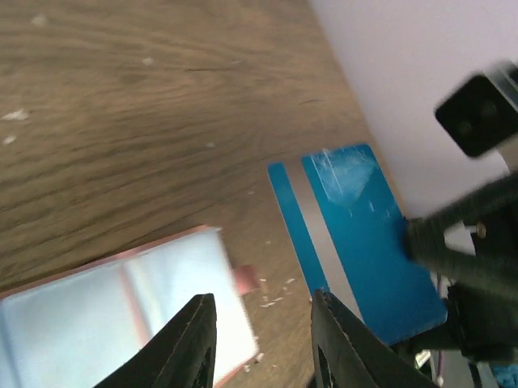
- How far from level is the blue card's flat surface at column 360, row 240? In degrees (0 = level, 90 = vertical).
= 38 deg.
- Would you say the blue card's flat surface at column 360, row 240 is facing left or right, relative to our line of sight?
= Right.
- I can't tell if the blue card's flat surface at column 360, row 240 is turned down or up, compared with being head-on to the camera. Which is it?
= Up.
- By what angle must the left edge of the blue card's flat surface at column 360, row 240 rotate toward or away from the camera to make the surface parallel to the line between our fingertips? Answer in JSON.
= {"turn": "away", "degrees": 8}
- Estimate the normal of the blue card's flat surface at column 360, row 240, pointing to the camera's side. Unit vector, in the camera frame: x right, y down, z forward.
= x=0.13, y=-0.35, z=-0.93
